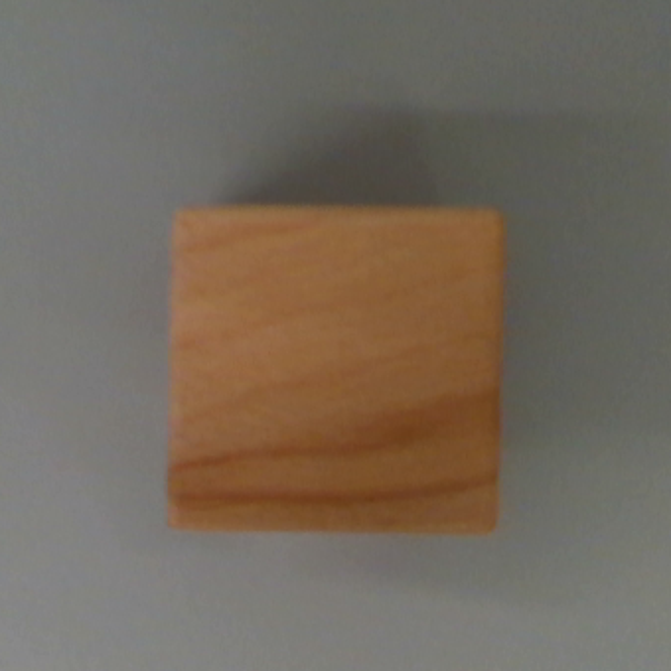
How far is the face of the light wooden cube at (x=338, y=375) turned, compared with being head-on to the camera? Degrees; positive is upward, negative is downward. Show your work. Normal (right, down, forward): [0.08, 0.05, -1.00]
Result: -5
